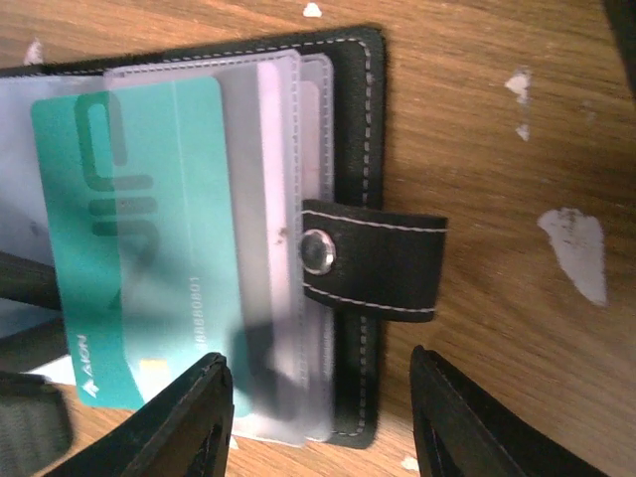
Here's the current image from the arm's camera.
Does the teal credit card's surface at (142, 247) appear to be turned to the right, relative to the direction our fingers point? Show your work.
Normal (right, down, forward): x=-0.23, y=0.16, z=-0.96
Fingers: x=0.00, y=-0.44, z=0.90
Result: No

